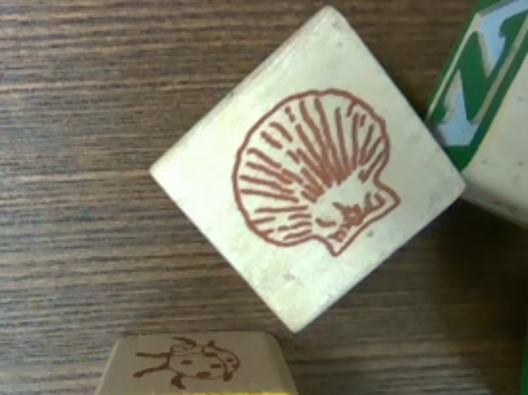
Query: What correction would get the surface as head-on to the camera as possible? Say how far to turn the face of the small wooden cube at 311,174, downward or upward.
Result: Turn it up by 3°
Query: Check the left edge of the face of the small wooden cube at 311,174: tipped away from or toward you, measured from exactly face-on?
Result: Toward
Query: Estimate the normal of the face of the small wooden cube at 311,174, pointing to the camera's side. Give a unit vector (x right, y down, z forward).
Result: (0.09, 0.08, -0.99)
